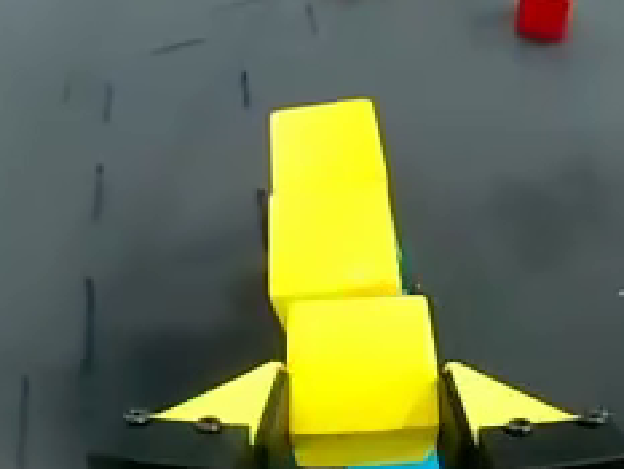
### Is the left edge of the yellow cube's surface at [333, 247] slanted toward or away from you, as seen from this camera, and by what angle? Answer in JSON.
{"direction": "away", "degrees": 7}

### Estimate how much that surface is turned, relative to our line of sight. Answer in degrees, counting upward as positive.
33

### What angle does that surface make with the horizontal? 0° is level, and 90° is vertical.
0 deg

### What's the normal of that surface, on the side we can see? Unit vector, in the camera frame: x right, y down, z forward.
[-0.13, -0.56, -0.82]

